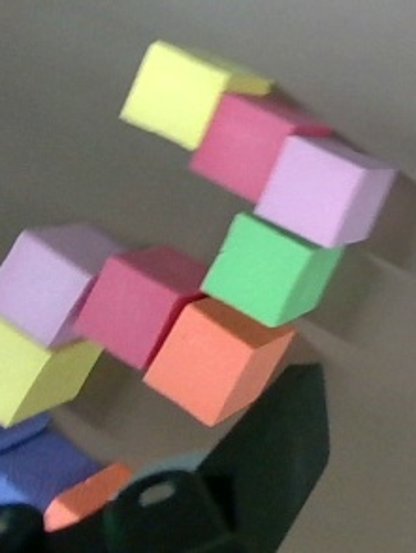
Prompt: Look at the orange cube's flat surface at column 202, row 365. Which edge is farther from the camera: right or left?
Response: the left edge

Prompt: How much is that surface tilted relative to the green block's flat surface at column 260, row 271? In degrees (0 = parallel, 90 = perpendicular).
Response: 0 degrees

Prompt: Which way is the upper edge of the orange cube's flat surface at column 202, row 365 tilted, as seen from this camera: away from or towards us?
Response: towards us

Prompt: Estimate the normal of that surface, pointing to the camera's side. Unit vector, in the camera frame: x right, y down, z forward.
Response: (-0.55, 0.15, -0.82)

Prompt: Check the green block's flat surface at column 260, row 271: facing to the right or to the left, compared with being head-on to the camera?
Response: to the left

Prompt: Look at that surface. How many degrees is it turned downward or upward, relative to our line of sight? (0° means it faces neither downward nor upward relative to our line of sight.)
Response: 10 degrees downward

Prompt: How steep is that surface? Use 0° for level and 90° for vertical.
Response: 0 degrees

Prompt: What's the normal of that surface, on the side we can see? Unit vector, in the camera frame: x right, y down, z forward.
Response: (-0.55, 0.15, -0.82)

